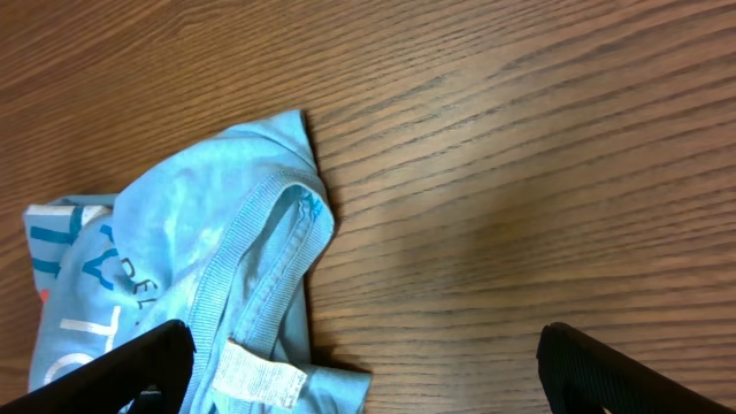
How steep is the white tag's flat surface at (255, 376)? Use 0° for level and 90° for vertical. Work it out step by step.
Normal (right, down, forward): (-0.02, 0.01, -1.00)
Up: (-0.25, 0.09, -0.96)
Result: 15 degrees
